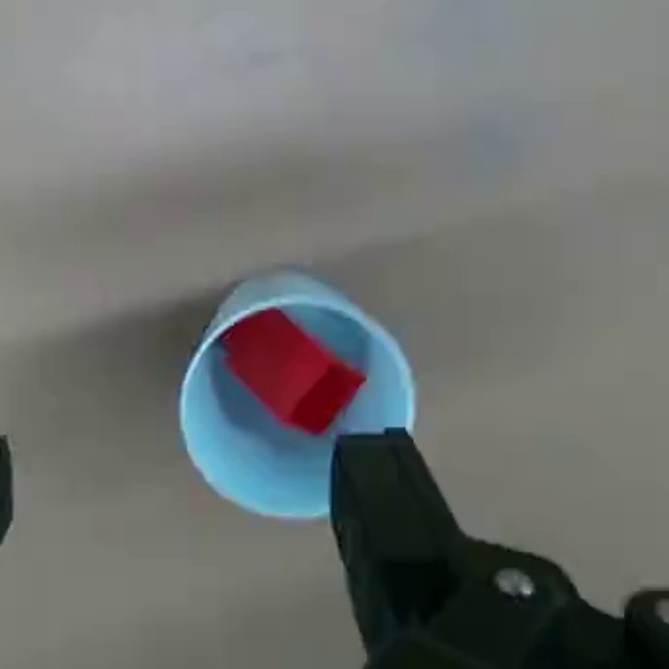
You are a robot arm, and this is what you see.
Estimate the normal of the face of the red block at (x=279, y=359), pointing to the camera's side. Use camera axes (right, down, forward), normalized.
(-0.40, -0.11, -0.91)
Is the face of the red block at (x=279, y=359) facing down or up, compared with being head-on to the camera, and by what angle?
5 degrees up
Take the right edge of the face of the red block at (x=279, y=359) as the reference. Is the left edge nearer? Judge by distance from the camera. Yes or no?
no
